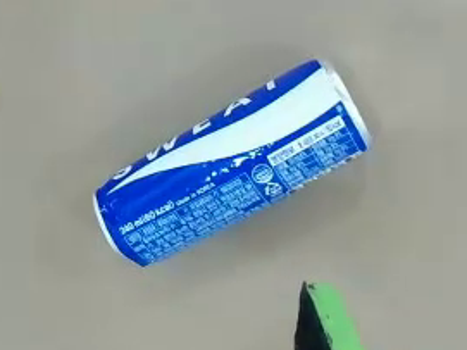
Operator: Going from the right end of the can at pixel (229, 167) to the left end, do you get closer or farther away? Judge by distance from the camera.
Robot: farther away
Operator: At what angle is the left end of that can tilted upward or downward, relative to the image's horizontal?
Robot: 28° downward
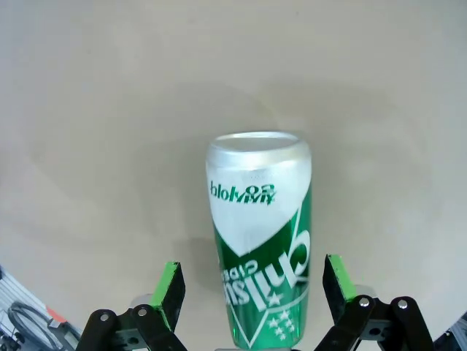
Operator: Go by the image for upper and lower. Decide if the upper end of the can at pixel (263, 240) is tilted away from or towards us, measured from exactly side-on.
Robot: towards us
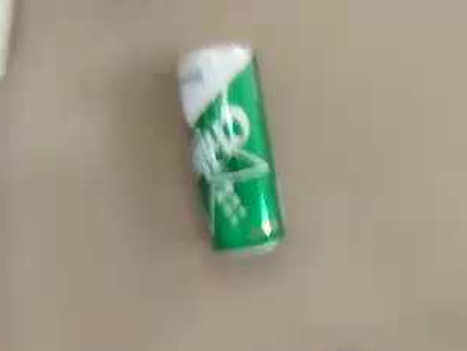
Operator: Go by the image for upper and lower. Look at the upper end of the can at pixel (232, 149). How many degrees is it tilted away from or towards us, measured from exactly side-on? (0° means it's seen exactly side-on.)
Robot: 3° towards us
